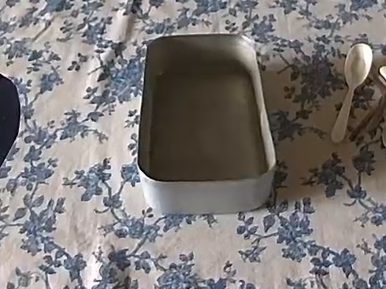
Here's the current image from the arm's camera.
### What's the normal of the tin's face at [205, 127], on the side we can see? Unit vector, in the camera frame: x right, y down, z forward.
[-0.02, -0.64, -0.77]

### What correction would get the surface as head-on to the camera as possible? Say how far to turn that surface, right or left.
0 deg.

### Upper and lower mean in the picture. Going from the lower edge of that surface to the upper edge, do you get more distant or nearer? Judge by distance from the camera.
More distant.

